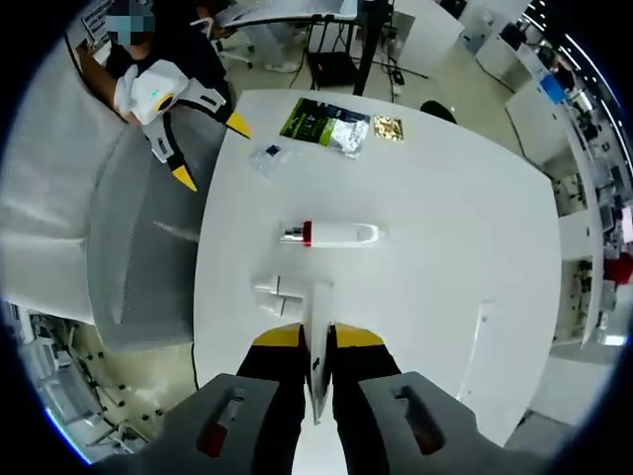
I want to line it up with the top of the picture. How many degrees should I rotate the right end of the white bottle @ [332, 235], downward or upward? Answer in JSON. {"turn": "none", "degrees": 0}
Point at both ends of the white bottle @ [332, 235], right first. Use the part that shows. [384, 235] and [281, 235]
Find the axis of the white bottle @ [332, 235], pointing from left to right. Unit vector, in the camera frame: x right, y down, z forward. [1.00, 0.00, 0.00]
